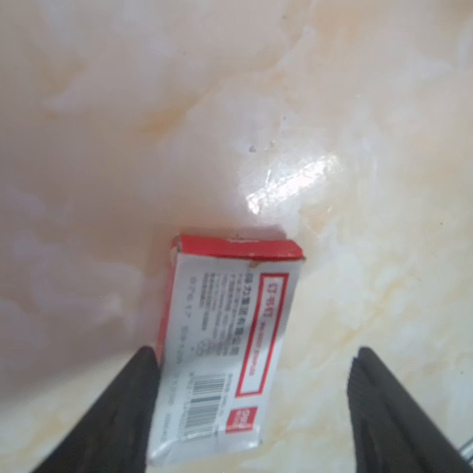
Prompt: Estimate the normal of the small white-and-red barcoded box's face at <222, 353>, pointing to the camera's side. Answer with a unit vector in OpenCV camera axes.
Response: (0.29, 0.45, -0.85)

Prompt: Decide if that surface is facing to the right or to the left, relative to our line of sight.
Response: to the right

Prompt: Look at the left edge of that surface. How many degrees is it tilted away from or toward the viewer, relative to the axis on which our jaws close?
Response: 19 degrees toward the viewer

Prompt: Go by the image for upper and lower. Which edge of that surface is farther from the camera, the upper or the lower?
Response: the lower edge

